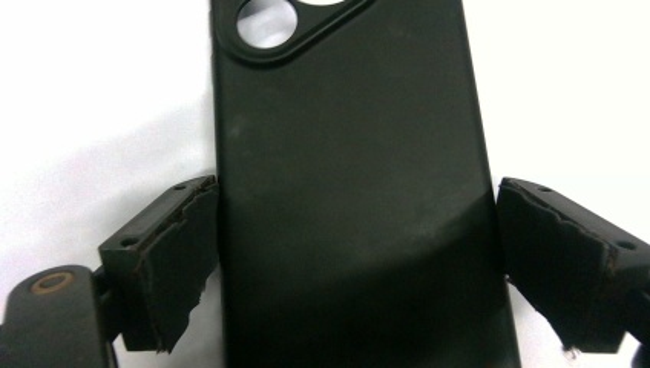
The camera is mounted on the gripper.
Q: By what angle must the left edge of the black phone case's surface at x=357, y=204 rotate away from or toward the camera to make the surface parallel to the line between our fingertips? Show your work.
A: Normal (right, down, forward): [-0.02, -0.09, -1.00]
Line between the fingertips: [1.00, 0.00, 0.00]
Result: Turn it toward the camera by 1°.
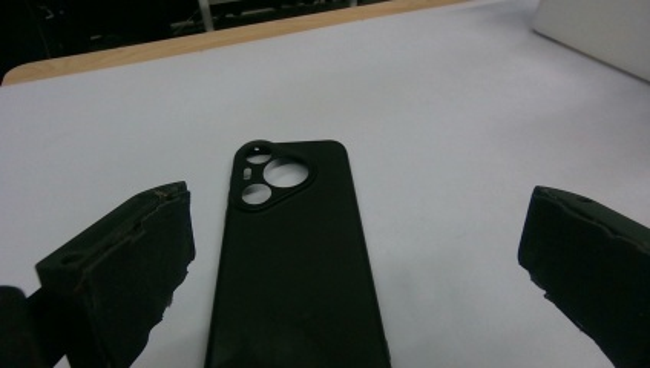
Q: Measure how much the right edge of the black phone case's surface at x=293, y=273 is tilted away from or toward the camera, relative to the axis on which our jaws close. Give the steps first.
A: Normal (right, down, forward): [0.02, -0.69, -0.72]
Line between the fingertips: [1.00, 0.00, 0.00]
Result: Away by 1°.
